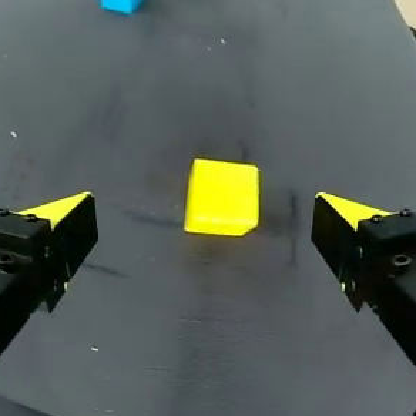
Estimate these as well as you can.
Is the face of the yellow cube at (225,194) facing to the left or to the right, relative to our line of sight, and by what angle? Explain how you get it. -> Normal (right, down, forward): [0.13, -0.26, -0.96]
Result: 11° right
